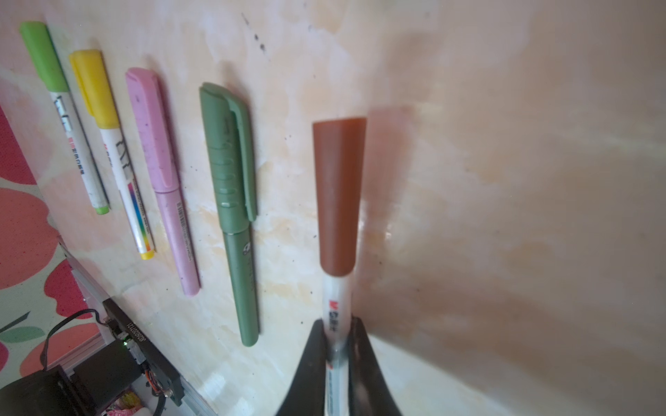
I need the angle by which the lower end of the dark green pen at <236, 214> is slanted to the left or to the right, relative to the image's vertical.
right by 5°
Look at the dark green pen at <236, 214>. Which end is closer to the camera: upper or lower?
upper
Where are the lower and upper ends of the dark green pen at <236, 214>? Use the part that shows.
<249, 346> and <224, 84>
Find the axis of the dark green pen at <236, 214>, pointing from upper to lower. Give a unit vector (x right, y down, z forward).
[-0.10, 0.87, 0.48]
